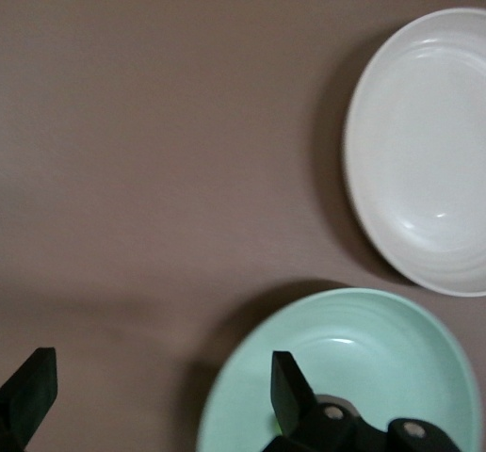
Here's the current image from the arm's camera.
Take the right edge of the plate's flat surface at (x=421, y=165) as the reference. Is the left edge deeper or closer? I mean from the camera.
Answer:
closer
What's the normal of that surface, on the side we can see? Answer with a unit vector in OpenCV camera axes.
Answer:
[0.36, -0.01, -0.93]
